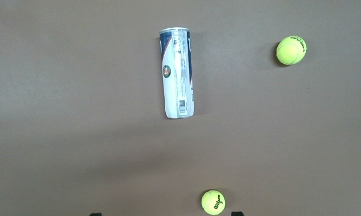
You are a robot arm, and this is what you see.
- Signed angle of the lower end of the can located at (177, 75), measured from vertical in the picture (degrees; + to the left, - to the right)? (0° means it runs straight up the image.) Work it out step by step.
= Ends: lower (180, 117); upper (175, 27)
Result: -3
